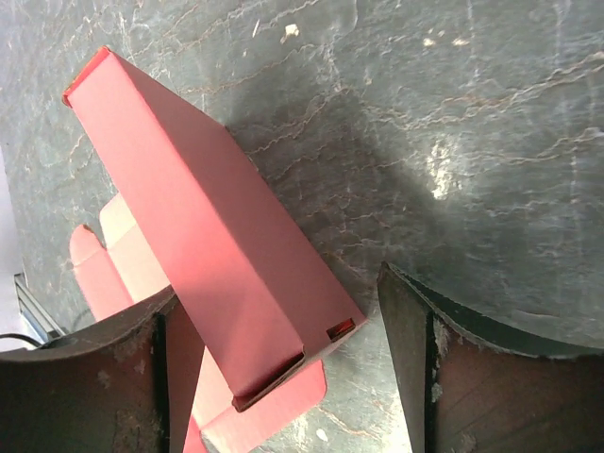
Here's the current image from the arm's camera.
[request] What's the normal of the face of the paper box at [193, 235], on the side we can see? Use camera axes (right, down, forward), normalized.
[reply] [-0.25, -0.15, -0.96]
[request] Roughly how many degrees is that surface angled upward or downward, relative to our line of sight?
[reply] 9 deg up
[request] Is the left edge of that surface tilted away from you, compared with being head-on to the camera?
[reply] yes
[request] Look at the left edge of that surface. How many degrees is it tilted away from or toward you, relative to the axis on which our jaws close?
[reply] 15 deg away
